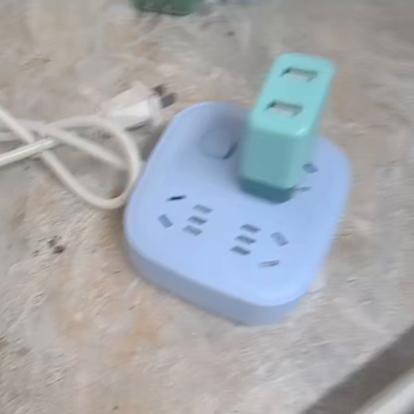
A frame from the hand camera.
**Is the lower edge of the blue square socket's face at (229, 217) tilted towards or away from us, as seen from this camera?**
Towards.

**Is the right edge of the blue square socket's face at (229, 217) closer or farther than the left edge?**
Farther.

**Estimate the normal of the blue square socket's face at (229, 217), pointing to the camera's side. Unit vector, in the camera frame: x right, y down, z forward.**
[0.09, -0.53, -0.84]

